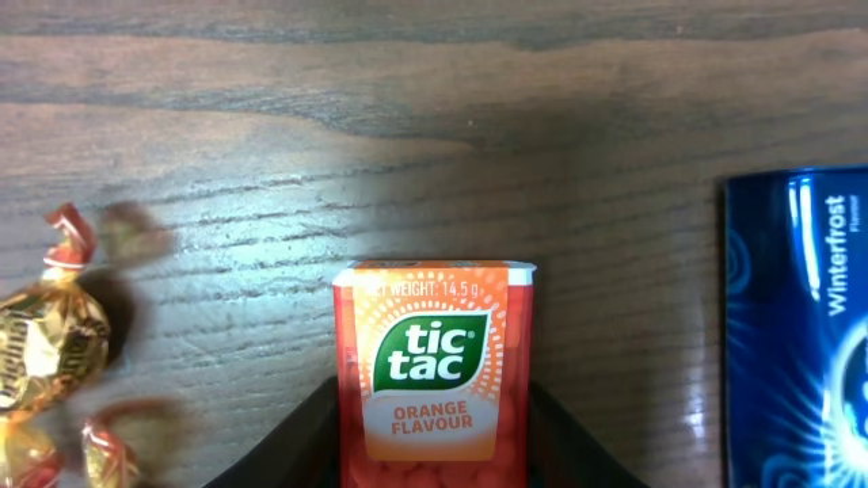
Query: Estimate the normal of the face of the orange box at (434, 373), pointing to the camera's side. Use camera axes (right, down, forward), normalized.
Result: [0.09, 0.04, -1.00]
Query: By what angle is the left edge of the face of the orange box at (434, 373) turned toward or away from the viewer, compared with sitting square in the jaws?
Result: Toward the viewer by 7°
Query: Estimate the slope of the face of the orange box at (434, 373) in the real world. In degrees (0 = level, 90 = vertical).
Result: 1°
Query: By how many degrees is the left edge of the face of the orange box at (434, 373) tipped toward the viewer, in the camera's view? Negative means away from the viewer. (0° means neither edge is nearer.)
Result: 5
